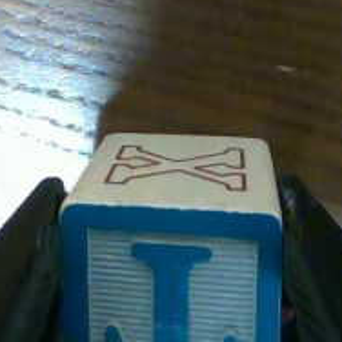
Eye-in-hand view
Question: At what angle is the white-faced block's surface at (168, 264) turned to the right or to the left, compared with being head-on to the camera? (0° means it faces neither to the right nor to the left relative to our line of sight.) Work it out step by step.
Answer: Normal (right, down, forward): x=-0.02, y=0.32, z=-0.95
Result: Left by 2 degrees.

